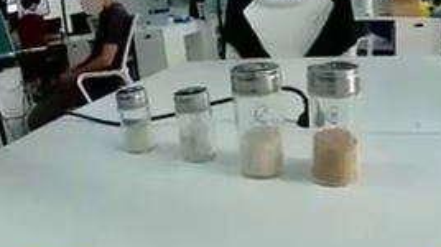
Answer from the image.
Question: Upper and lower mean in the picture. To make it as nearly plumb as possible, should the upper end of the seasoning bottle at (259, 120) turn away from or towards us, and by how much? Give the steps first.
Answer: Ends: upper (254, 61); lower (263, 178)
Axis, lower to upper (right, down, forward): [-0.11, -0.94, -0.31]
Up: [-0.12, -0.93, -0.34]
Result: turn it 2 degrees towards us

